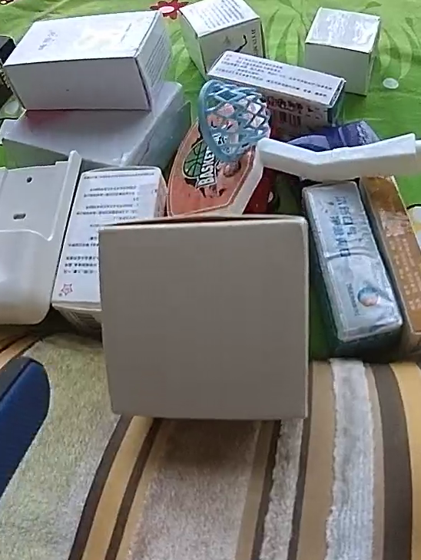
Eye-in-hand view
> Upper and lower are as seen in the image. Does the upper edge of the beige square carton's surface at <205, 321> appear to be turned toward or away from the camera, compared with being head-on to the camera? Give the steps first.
Normal (right, down, forward): x=-0.10, y=0.10, z=-0.99
Result: toward
